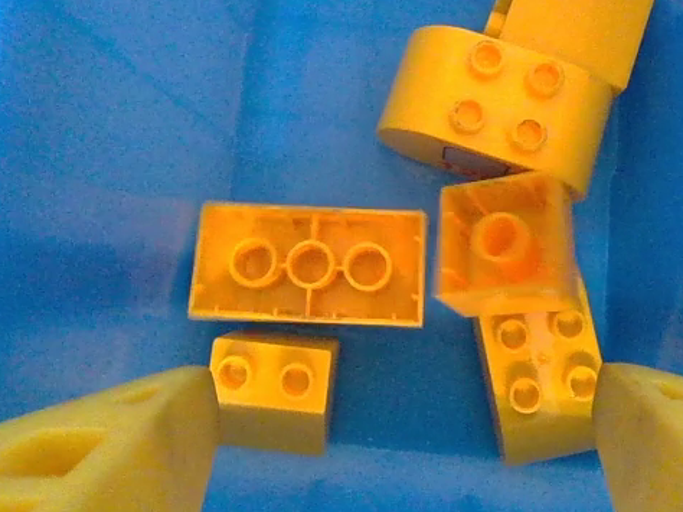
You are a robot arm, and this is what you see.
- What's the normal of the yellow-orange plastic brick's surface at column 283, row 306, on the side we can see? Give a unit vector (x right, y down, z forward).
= x=-0.10, y=-0.10, z=-0.99
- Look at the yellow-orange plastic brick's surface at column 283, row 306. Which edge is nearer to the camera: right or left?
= The right edge.
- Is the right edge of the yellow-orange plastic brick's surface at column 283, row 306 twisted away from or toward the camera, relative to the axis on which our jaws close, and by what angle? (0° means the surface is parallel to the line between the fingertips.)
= 0 degrees.
